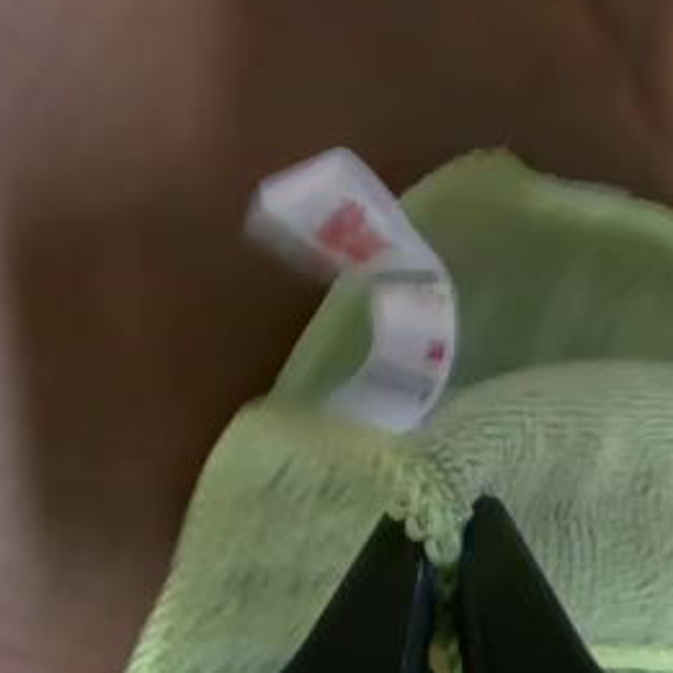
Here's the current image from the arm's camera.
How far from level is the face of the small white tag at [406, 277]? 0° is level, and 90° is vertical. 7°
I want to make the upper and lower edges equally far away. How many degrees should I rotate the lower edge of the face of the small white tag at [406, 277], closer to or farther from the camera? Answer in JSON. {"turn": "closer", "degrees": 8}
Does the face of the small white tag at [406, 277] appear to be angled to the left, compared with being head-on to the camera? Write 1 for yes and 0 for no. 0
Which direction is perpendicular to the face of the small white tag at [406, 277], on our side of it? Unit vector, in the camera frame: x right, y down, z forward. x=0.29, y=0.19, z=-0.94
